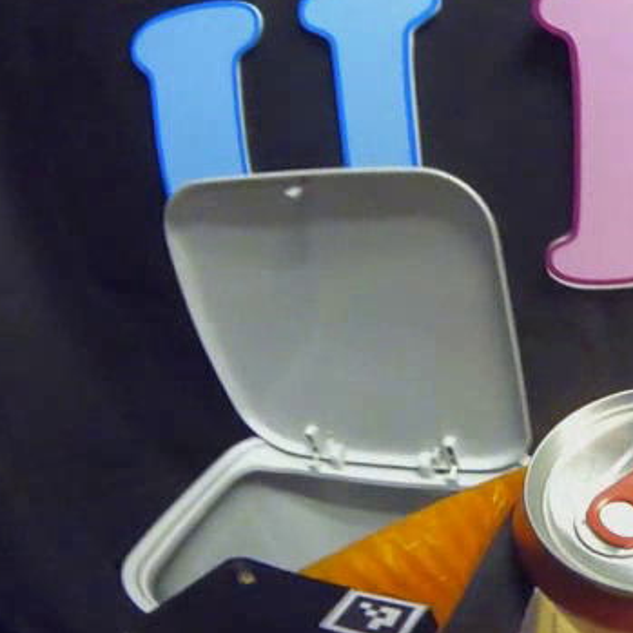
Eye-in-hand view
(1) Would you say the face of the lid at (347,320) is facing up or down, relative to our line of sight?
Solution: down
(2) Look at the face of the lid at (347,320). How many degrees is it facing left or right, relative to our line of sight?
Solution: left by 26°
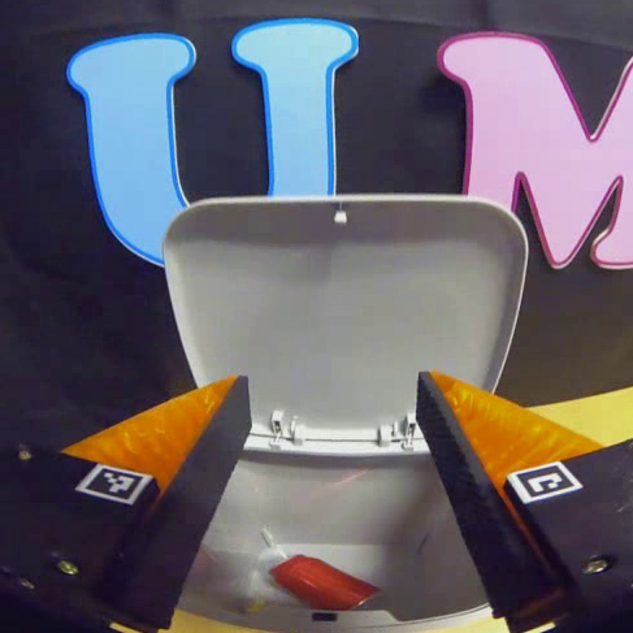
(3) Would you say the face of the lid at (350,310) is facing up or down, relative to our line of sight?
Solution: down
